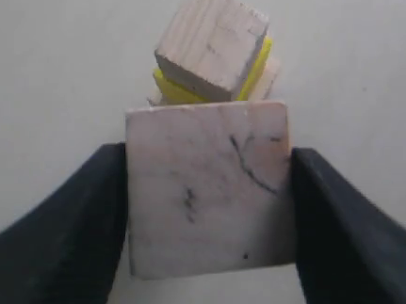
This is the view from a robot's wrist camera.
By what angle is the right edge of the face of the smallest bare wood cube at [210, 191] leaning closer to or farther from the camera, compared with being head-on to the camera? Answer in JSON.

{"direction": "farther", "degrees": 7}

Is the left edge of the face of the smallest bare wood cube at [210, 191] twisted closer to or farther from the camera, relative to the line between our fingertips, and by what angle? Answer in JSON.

{"direction": "closer", "degrees": 7}

